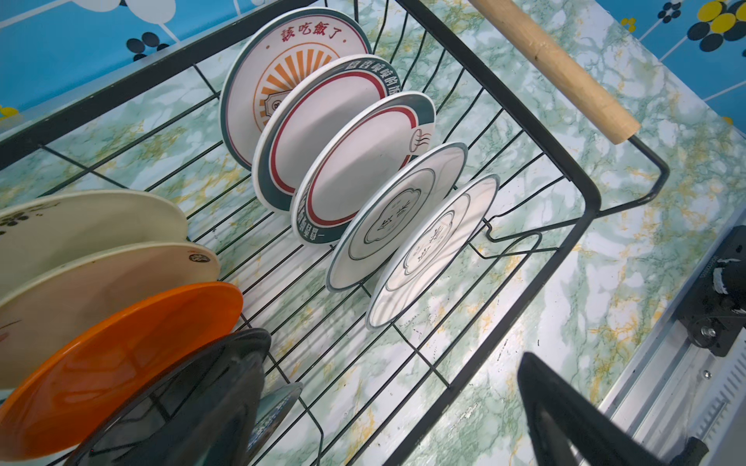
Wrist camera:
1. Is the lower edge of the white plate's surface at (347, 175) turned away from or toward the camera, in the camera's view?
away
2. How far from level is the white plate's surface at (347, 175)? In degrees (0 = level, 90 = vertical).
78 deg
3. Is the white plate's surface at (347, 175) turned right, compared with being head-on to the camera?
yes
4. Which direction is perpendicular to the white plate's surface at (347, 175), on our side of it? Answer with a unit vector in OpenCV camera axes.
[0.73, 0.61, -0.32]
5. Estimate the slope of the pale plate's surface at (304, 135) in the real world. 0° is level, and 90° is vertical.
81 deg
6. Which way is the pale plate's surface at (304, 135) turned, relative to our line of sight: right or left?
right
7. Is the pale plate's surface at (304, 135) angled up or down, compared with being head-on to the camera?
down
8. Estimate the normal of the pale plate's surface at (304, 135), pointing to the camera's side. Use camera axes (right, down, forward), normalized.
[0.72, 0.64, -0.27]
